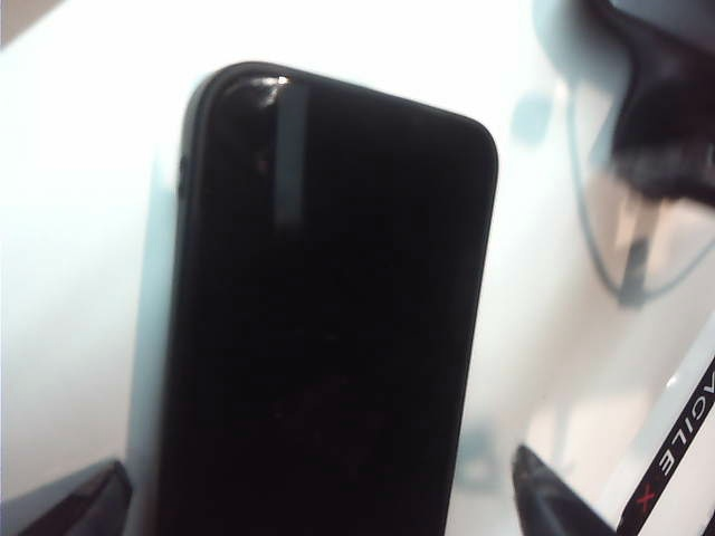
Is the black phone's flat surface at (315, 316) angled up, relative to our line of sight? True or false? false
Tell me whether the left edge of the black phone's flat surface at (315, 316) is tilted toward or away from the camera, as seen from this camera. toward
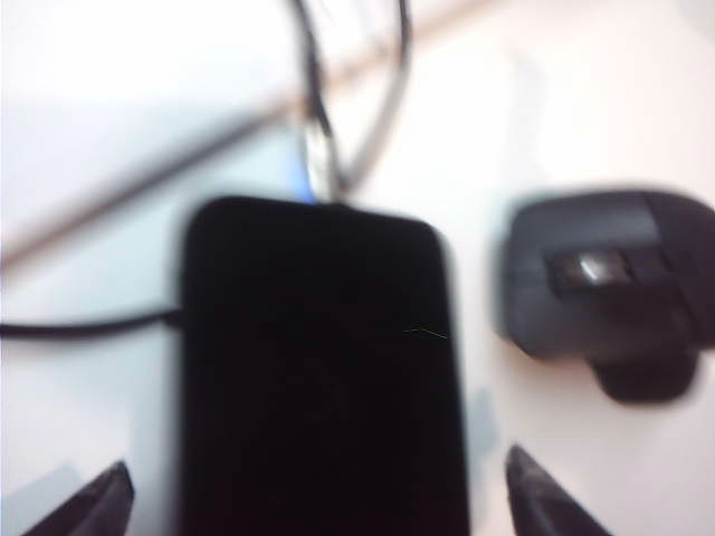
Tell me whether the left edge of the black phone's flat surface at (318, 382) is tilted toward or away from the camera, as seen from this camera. toward
